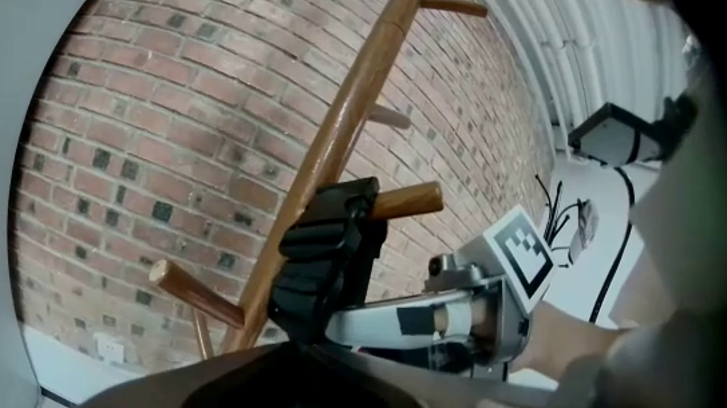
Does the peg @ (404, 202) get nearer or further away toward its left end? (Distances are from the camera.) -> Further away
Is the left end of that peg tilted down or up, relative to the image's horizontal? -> Down
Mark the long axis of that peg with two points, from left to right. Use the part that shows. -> (369, 210) and (442, 194)
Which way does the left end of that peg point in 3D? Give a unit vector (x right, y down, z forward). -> [-0.88, 0.23, 0.41]
